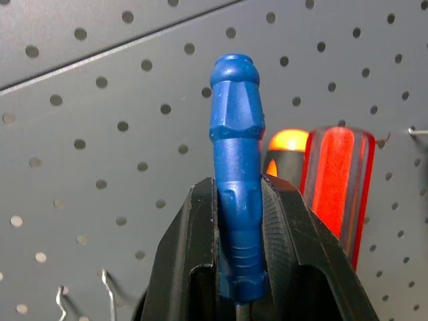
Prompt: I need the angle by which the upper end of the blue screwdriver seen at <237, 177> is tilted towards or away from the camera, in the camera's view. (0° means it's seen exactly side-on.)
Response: Away by 5°

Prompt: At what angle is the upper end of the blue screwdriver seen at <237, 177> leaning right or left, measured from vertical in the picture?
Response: Left by 3°

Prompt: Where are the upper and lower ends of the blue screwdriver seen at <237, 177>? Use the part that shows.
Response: <230, 54> and <244, 307>

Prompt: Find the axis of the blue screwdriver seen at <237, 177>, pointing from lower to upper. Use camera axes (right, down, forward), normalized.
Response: (-0.04, -0.99, 0.14)

